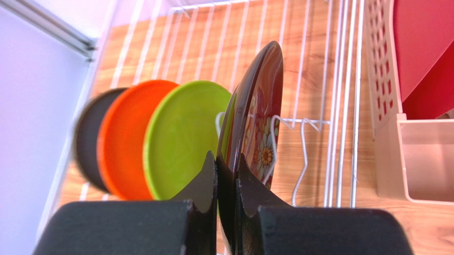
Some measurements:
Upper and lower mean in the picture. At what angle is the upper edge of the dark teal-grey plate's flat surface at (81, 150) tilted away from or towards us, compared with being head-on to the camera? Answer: 0°.
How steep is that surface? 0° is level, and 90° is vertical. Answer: 75°.
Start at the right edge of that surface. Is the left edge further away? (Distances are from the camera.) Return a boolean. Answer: False
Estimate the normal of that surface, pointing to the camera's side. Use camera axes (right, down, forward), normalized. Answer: x=0.81, y=-0.06, z=-0.59
